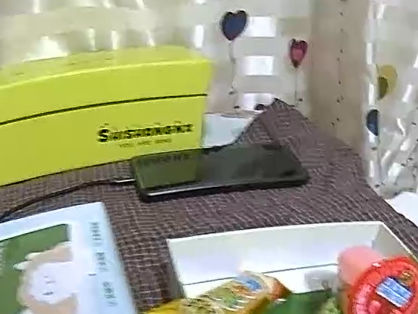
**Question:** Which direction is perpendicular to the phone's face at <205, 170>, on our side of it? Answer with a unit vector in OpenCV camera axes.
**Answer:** x=0.09, y=-0.90, z=-0.43

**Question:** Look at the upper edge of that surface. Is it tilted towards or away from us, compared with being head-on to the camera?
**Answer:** away from us

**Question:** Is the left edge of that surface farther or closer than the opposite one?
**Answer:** closer

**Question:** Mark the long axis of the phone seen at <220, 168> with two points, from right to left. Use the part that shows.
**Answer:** <308, 161> and <132, 181>

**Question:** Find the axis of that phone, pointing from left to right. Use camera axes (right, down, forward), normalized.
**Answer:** x=0.94, y=-0.08, z=0.32

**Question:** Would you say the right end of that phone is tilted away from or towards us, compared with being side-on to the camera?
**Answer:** away from us

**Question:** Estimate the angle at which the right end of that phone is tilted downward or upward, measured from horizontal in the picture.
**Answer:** upward by 6 degrees

